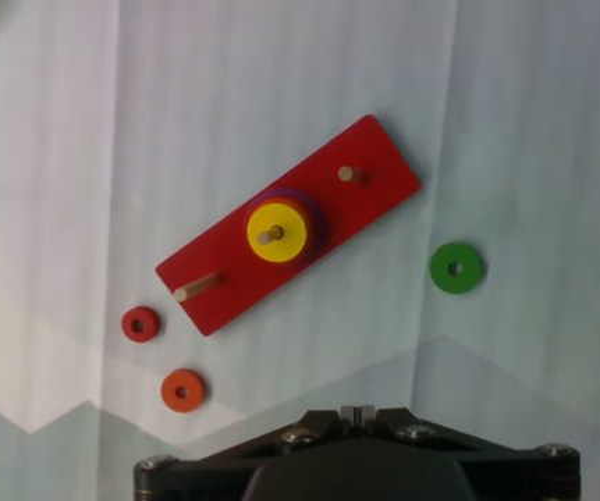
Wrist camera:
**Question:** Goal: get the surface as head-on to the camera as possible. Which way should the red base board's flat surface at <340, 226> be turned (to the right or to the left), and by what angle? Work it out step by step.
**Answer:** Normal (right, down, forward): [-0.18, 0.14, -0.97]
Result: Turn it 7° right.

